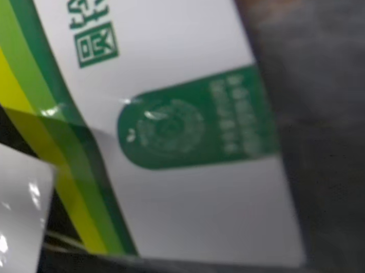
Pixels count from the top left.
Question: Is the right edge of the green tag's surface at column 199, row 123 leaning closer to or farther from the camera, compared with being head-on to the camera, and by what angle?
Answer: closer by 12 degrees

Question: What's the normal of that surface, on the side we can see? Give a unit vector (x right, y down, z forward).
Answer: [-0.24, 0.02, -0.97]

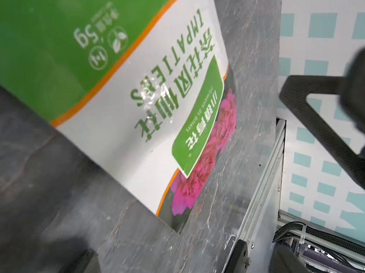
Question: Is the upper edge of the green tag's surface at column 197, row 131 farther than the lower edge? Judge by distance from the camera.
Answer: no

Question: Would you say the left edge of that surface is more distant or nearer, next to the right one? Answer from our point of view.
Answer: nearer

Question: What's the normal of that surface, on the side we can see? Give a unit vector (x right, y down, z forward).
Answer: [0.81, 0.25, -0.52]

